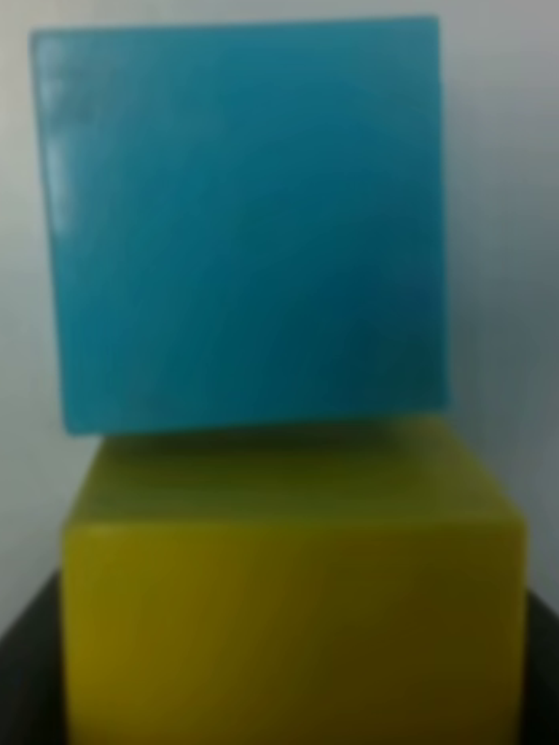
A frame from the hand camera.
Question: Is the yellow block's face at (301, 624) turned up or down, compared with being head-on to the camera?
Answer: Down

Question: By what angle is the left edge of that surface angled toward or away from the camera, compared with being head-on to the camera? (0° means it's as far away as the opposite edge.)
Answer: 6 deg toward the camera

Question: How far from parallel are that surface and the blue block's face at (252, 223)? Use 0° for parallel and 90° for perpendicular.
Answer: 3 deg

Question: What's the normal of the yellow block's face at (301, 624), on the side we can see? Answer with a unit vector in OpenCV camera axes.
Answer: x=0.07, y=0.17, z=-0.98

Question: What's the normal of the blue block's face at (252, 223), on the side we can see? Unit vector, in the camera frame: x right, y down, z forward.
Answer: x=0.12, y=0.17, z=-0.98

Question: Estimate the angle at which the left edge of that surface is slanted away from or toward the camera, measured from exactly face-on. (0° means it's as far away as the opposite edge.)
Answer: 6 deg toward the camera

